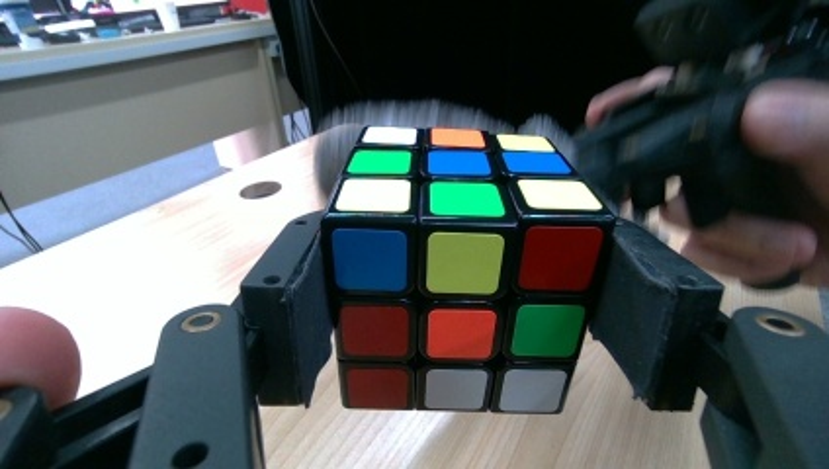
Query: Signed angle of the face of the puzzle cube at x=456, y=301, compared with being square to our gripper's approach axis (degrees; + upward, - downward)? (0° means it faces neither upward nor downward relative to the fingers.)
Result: -6
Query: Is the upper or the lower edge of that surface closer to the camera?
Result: upper
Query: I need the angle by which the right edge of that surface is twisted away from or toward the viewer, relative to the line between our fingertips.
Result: toward by 1 degree
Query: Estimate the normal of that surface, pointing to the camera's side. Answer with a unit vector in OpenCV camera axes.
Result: (-0.02, 0.41, -0.91)
